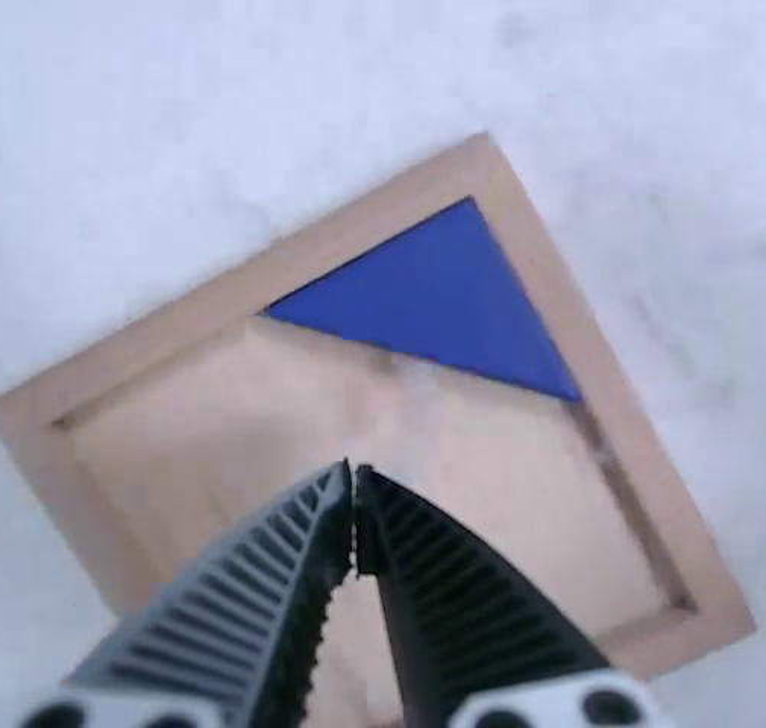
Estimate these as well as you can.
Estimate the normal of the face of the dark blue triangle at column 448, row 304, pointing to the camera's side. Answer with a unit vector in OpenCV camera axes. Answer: (-0.04, 0.15, -0.99)
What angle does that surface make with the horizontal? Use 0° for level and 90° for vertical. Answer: 2°
